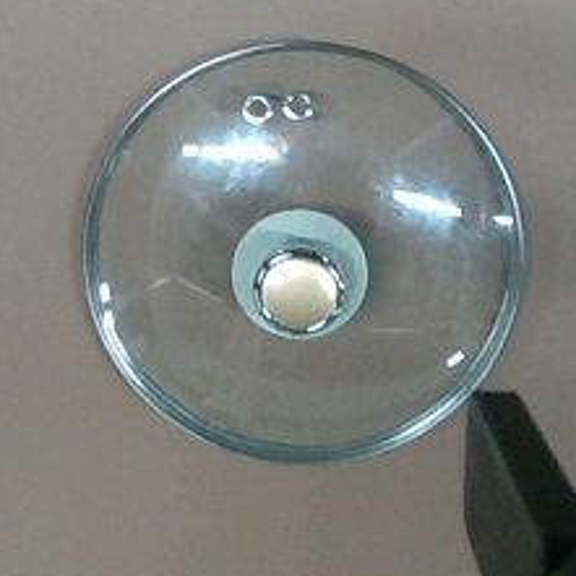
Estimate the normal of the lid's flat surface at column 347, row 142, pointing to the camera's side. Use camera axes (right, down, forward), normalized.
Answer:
(0.00, 0.35, -0.94)
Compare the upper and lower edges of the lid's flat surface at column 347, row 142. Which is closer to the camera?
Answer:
upper
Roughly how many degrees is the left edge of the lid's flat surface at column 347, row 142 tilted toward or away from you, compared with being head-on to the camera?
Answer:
3 degrees toward
